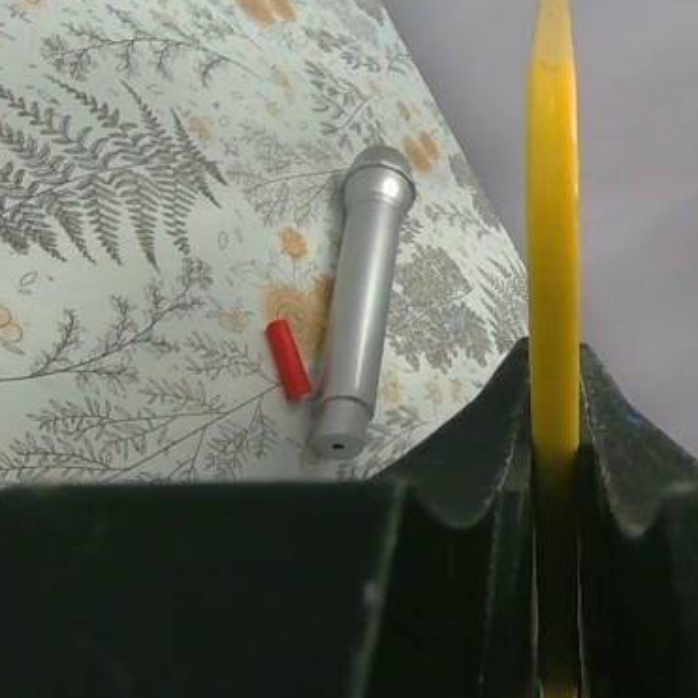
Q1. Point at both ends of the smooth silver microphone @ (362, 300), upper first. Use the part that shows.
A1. (389, 147) and (335, 458)

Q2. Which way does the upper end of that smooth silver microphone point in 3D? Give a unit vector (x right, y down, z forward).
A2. (0.12, -0.77, 0.63)

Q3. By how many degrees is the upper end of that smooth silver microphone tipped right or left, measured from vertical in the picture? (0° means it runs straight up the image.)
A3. 10° right

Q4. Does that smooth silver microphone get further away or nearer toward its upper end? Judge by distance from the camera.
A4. Further away

